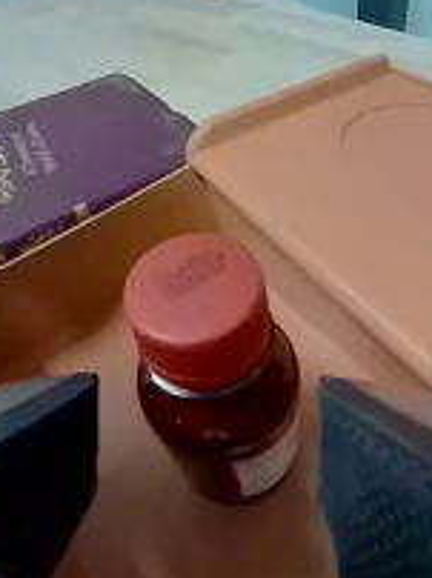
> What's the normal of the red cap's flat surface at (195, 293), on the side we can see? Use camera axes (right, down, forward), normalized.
[-0.08, -0.56, -0.82]
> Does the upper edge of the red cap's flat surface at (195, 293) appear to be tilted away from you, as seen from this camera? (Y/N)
Y
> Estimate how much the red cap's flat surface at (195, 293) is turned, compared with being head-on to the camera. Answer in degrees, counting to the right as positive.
-8
